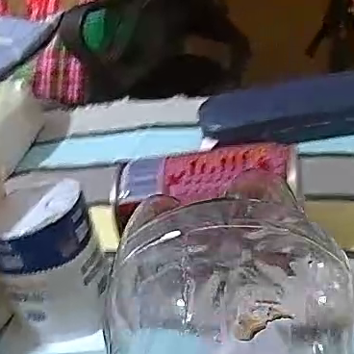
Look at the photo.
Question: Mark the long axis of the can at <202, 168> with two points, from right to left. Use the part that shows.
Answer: <297, 150> and <107, 188>

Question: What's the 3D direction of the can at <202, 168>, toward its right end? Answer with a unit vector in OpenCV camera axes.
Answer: (0.96, -0.20, -0.20)

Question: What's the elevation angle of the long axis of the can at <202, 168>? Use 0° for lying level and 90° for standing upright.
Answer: 3°

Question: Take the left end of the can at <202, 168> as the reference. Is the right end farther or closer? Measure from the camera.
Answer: closer

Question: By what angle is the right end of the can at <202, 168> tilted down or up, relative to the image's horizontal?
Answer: 11° up

